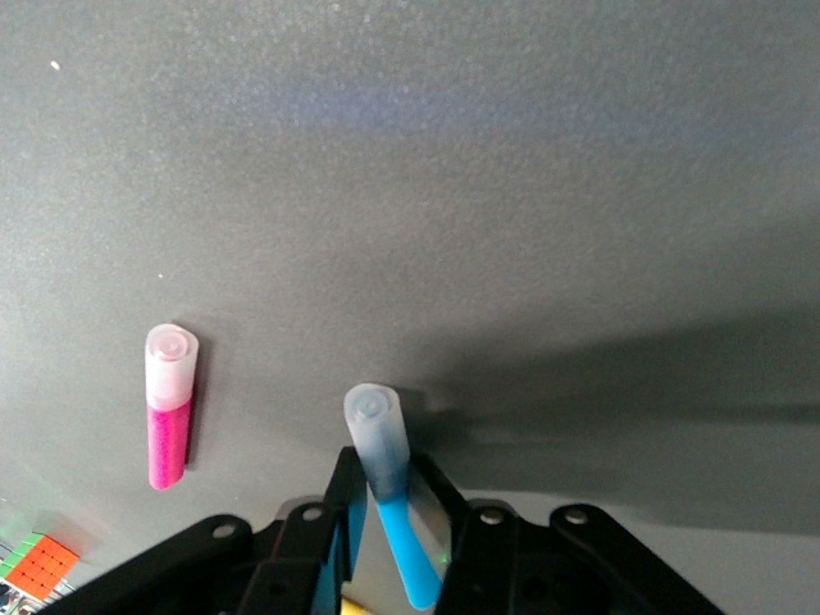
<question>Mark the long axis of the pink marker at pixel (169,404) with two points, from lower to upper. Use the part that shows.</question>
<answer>(167,488) and (170,324)</answer>
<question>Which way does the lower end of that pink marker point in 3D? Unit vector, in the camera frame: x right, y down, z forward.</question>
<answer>(-0.35, 0.64, 0.68)</answer>
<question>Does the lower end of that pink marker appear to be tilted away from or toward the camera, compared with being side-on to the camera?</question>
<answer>Away from the camera</answer>
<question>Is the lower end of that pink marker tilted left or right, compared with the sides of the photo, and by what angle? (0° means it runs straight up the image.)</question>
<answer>Left by 1 deg</answer>
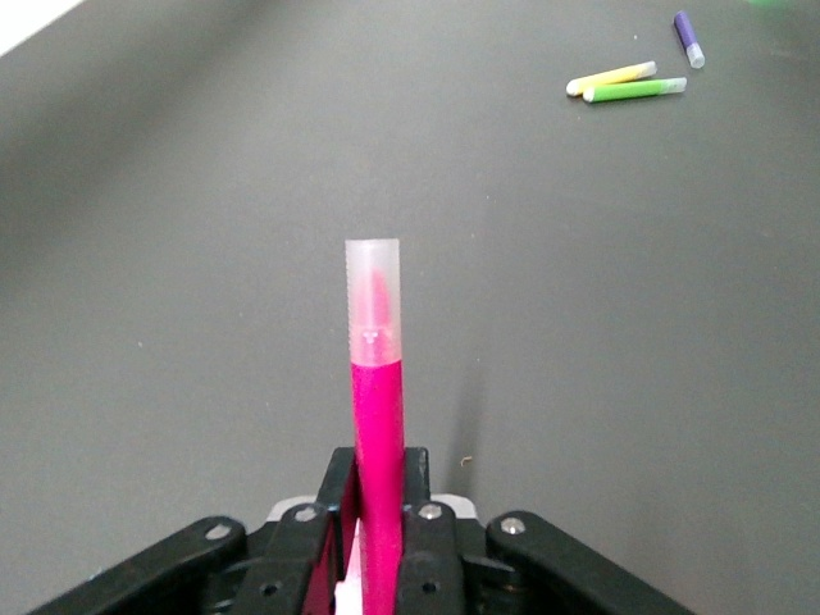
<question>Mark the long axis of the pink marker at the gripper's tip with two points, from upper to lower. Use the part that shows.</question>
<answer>(370,240) and (386,614)</answer>
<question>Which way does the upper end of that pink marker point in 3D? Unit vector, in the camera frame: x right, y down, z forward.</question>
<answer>(-0.04, -1.00, -0.03)</answer>
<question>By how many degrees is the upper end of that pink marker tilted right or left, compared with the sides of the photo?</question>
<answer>Left by 2 deg</answer>
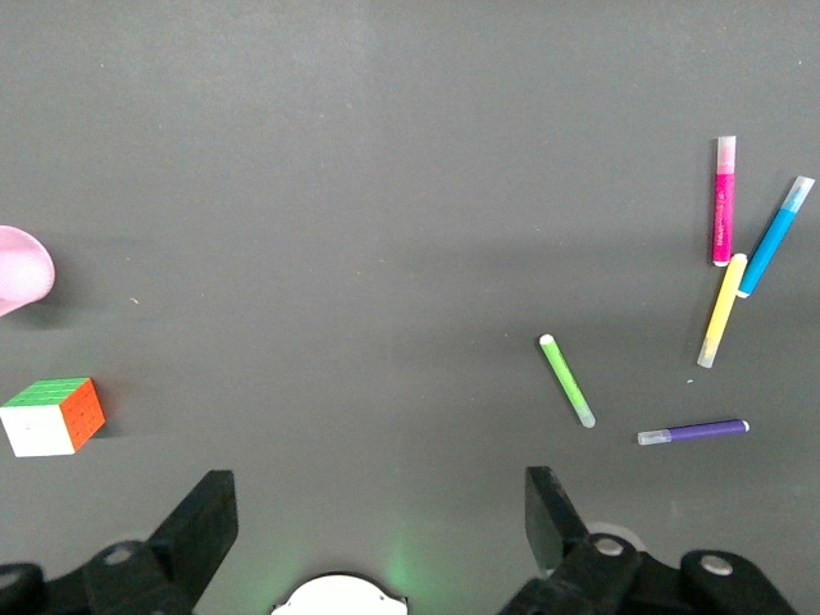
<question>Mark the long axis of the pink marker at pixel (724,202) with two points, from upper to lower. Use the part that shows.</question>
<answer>(726,136) and (721,265)</answer>
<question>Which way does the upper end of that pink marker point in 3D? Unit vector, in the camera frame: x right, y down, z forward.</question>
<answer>(-0.18, -0.93, -0.33)</answer>
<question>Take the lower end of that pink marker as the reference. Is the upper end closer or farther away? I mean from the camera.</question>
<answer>Closer</answer>
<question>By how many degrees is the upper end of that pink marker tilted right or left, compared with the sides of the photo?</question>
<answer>Right by 2 deg</answer>
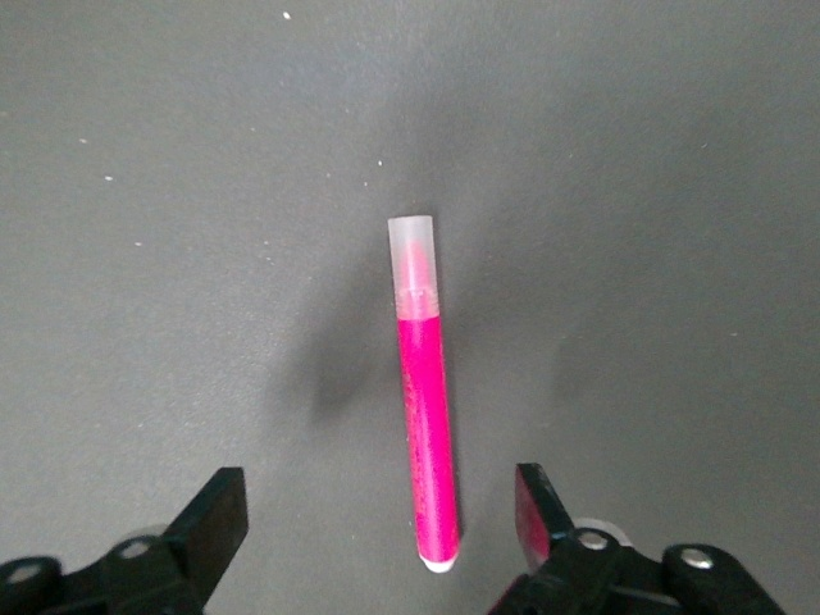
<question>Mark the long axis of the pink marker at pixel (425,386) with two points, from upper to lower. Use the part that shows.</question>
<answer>(407,217) and (444,572)</answer>
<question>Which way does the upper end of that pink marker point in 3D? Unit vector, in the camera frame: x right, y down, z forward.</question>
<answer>(-0.11, -0.99, -0.12)</answer>
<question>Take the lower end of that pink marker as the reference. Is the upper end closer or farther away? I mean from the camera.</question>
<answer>Closer</answer>
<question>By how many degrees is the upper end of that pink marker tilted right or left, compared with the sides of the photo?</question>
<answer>Left by 6 deg</answer>
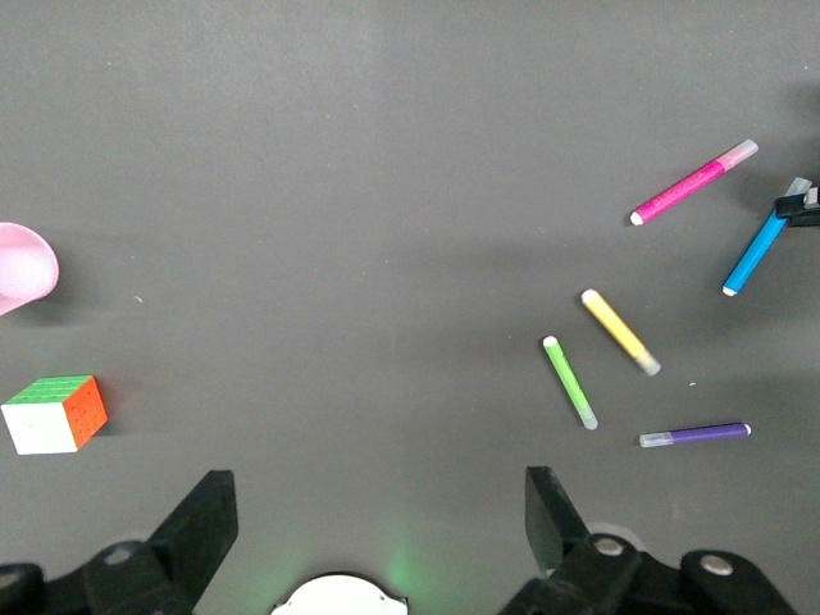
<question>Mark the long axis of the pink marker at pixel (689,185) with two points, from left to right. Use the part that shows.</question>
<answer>(631,222) and (755,143)</answer>
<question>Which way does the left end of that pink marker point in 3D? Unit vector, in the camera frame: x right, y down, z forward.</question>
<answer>(-0.83, 0.54, 0.16)</answer>
